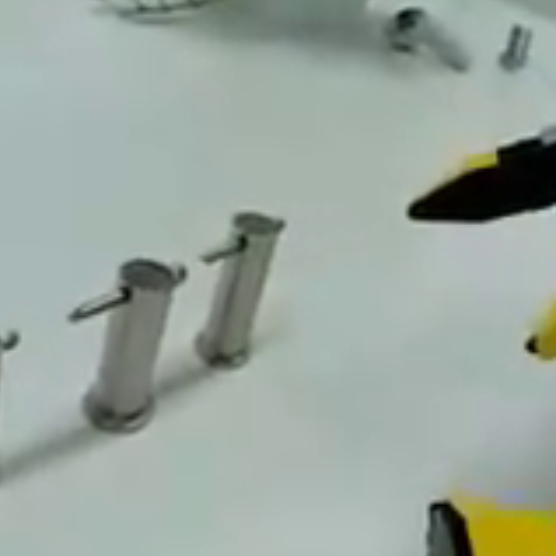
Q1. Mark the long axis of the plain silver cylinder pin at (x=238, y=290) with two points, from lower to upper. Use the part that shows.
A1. (x=218, y=367) and (x=257, y=213)

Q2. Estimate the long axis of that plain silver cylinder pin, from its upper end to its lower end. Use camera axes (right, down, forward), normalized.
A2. x=-0.23, y=0.85, z=0.48

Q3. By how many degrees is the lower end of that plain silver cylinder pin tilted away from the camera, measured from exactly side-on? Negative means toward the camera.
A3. 31

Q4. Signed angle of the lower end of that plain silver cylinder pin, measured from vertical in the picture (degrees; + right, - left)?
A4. -14

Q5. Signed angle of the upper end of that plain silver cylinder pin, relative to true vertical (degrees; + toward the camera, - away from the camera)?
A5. -2

